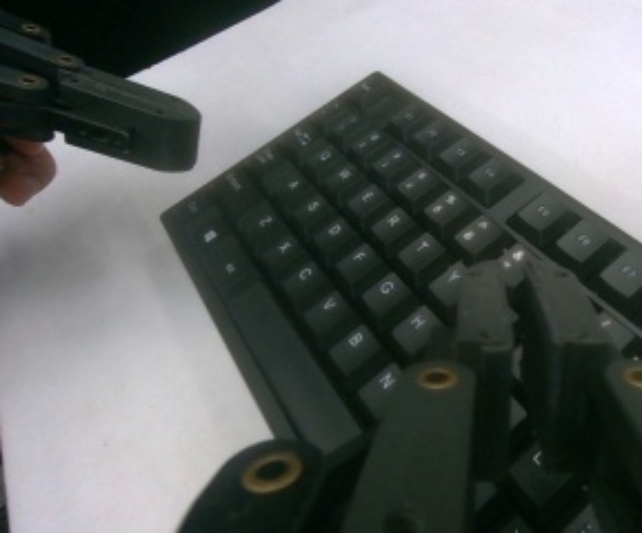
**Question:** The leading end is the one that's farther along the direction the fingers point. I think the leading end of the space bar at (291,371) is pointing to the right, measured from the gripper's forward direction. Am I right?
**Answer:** Nope.

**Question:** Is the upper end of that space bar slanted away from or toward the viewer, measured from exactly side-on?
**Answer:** Away from the viewer.

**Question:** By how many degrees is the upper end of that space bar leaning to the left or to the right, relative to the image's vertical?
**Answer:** To the left by 31°.

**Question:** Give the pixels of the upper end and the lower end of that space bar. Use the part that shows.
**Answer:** (242,291) and (339,450)

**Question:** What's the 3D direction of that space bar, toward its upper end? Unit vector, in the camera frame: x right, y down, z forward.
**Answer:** (-0.43, -0.57, 0.70)

